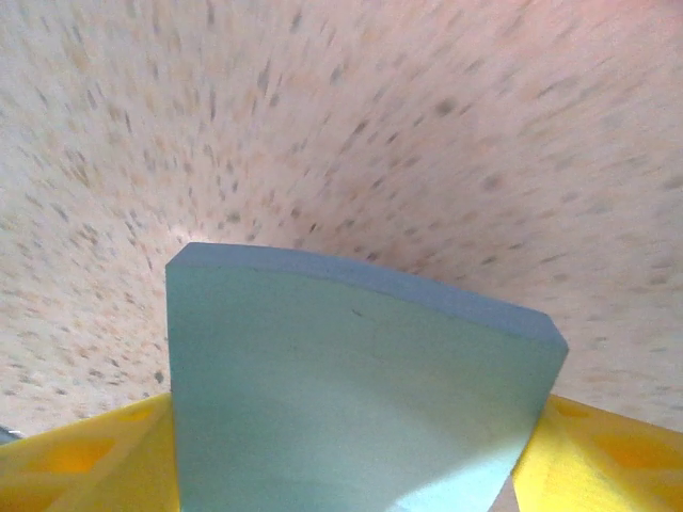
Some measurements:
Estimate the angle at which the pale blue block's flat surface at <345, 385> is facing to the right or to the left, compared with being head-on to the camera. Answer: Left by 4°.
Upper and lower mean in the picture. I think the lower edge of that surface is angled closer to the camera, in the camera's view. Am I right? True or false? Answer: False.
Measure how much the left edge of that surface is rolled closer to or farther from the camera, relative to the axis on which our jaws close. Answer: Farther by 3°.
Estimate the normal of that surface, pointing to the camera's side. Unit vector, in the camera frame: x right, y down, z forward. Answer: (-0.06, 0.31, -0.95)
